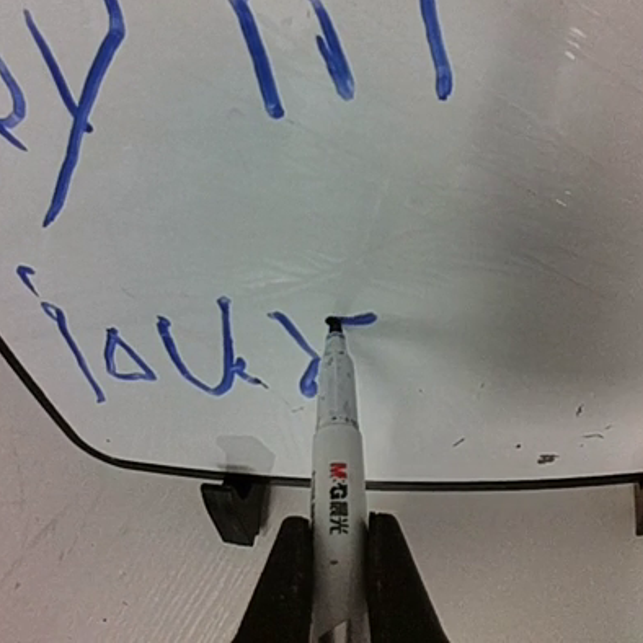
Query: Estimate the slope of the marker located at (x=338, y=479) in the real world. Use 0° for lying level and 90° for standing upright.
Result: 30 degrees
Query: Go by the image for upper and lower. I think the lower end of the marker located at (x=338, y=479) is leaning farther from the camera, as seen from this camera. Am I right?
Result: No
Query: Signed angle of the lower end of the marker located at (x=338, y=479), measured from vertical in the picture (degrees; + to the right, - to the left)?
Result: 1
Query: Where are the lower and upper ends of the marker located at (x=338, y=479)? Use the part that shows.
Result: (x=341, y=642) and (x=336, y=317)
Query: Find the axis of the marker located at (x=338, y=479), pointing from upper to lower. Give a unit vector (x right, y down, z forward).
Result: [-0.01, 0.60, -0.80]
